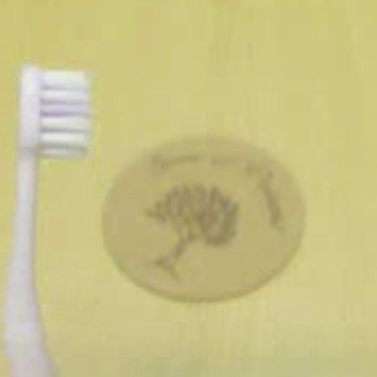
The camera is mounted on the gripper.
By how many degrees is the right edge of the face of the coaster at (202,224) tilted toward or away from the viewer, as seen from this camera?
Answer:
toward by 2 degrees
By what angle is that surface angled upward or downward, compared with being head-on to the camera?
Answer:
up by 31 degrees
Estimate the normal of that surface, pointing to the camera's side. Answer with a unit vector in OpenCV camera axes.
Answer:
(-0.06, -0.57, -0.82)
